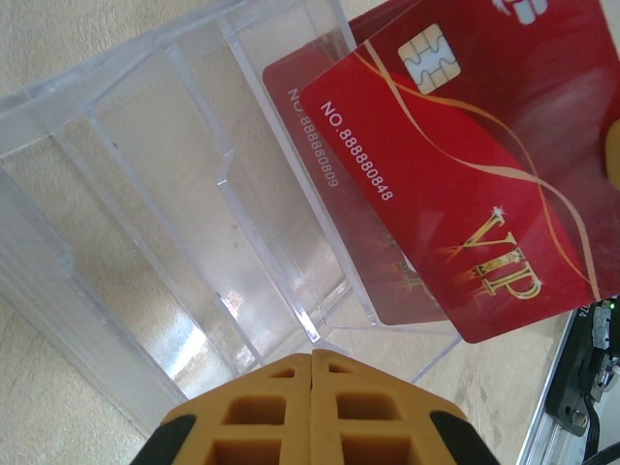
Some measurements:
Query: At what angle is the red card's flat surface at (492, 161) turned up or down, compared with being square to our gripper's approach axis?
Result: 7° down
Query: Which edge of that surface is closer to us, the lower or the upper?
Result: upper
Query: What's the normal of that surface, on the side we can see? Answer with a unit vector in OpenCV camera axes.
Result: [-0.28, 0.53, -0.80]
